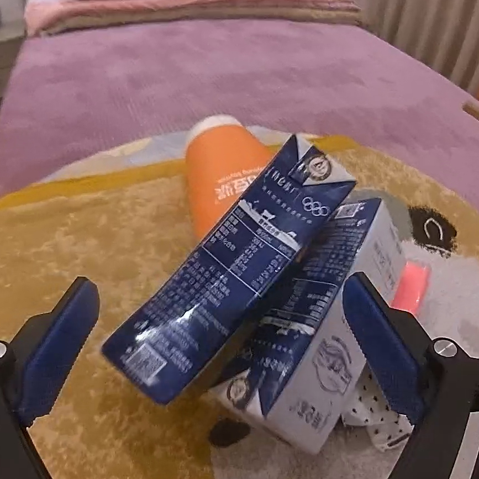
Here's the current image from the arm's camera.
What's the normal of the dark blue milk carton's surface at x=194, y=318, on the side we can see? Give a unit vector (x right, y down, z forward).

[-0.04, -0.25, -0.97]

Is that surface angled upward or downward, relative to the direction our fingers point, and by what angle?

38° up

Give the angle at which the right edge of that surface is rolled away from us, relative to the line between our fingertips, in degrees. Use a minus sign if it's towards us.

-6

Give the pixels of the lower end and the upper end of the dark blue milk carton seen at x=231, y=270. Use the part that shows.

x=130, y=381 and x=325, y=153

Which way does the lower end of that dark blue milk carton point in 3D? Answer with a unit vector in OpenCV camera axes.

[-0.64, 0.76, -0.14]

